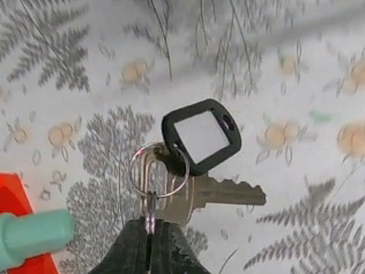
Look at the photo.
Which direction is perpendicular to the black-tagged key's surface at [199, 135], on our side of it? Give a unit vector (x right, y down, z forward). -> x=0.76, y=-0.43, z=-0.49
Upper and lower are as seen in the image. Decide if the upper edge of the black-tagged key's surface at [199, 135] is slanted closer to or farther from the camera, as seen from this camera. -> Farther.
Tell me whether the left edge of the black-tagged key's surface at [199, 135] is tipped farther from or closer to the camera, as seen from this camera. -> Closer.
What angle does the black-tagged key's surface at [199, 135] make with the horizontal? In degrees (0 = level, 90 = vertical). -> 64 deg.
